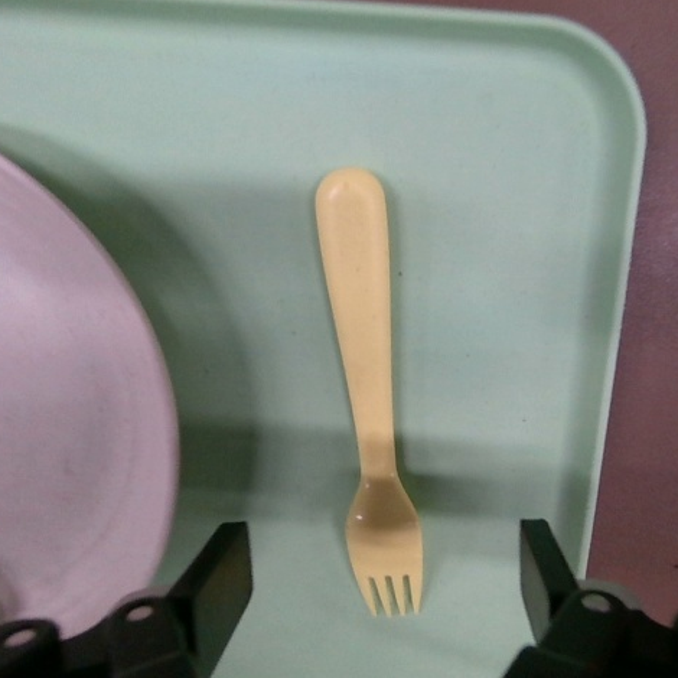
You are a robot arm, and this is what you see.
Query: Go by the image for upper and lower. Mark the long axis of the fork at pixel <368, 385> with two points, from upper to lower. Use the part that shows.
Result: <348, 168> and <389, 615>
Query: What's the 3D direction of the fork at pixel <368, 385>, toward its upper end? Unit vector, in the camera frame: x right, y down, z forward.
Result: [-0.10, -0.98, -0.17]
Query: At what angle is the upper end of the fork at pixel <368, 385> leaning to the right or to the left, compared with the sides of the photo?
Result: 5° left
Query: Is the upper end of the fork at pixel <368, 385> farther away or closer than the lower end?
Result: closer
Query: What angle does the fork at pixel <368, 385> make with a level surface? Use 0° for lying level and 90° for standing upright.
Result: 0°
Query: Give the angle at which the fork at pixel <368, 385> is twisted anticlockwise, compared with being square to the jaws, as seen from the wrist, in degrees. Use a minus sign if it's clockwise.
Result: 3
